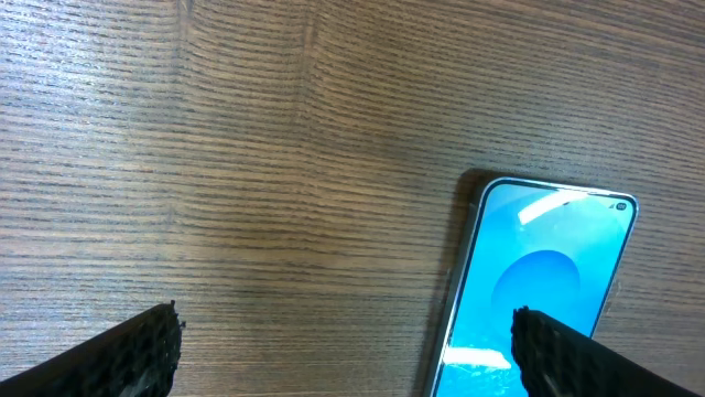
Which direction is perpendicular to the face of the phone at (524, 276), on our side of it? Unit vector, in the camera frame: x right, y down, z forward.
(0.15, 0.26, -0.95)

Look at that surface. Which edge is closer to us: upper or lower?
upper

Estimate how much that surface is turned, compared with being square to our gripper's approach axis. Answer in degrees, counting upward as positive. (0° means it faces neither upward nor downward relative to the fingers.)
10

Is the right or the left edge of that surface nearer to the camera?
left

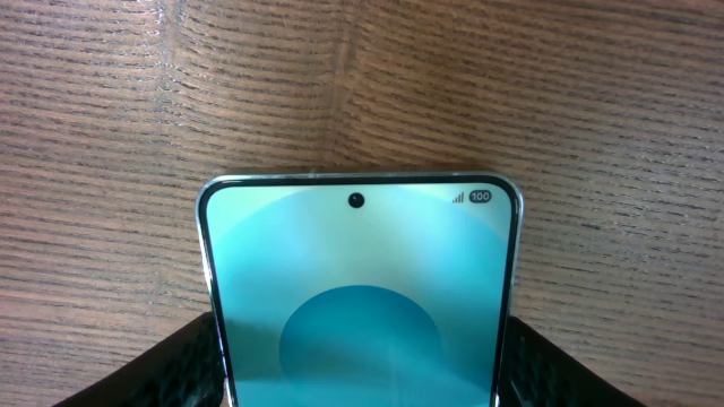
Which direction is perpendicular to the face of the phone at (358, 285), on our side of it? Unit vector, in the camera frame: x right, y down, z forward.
(0.01, 0.26, -0.96)

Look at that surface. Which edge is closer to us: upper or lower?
upper

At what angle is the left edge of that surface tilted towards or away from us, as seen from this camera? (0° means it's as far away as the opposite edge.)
0°

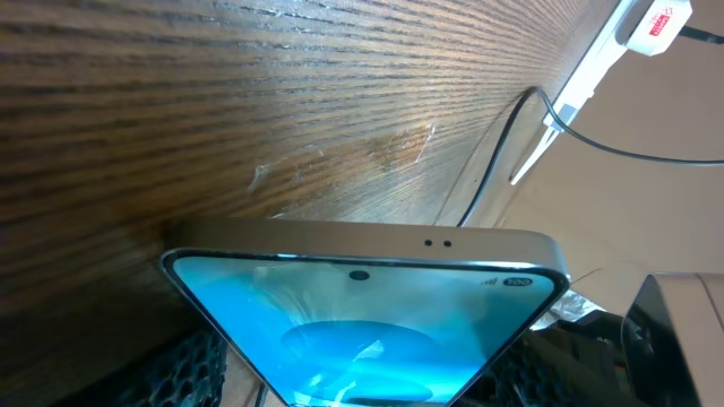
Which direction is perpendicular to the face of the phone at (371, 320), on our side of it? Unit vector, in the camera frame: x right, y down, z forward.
(-0.05, 0.76, -0.65)

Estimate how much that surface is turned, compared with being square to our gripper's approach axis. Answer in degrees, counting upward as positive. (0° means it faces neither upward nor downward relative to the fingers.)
-24

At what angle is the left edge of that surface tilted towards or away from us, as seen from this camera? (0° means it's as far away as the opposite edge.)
away by 5°

